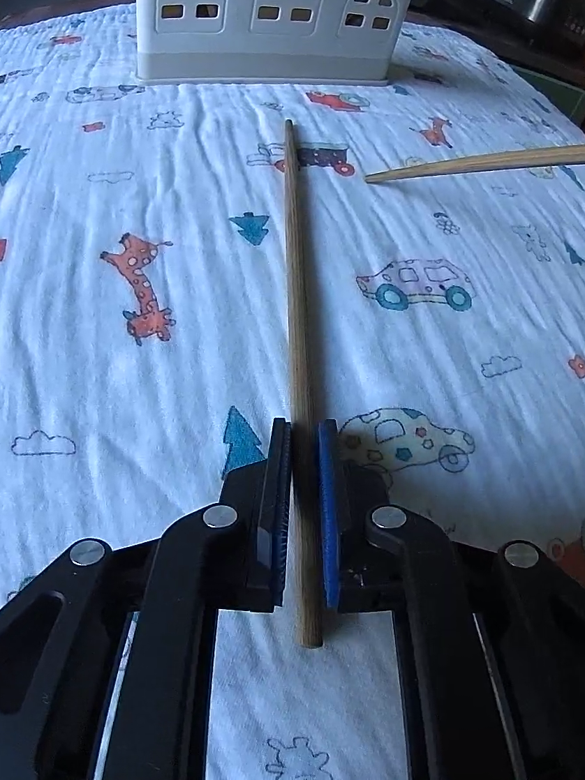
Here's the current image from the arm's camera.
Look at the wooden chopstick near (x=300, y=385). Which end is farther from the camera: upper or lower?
The upper end
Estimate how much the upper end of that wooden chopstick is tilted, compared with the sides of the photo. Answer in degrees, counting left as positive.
2
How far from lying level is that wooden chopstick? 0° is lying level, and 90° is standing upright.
1°
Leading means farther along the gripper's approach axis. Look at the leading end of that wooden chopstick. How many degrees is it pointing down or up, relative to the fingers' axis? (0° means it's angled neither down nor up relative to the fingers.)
Up by 42°
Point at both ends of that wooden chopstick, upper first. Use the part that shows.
(x=291, y=119) and (x=311, y=647)
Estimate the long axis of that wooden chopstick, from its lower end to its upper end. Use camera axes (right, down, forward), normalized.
(-0.03, -0.91, 0.41)
